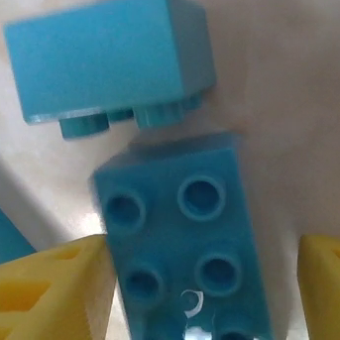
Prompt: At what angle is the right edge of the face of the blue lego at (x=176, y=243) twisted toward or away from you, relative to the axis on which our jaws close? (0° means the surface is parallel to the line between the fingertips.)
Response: 6 deg toward

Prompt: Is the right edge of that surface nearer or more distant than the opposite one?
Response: nearer

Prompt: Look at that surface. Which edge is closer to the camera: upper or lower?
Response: upper

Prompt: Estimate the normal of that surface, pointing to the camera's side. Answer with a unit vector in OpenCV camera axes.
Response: [-0.18, 0.27, -0.94]

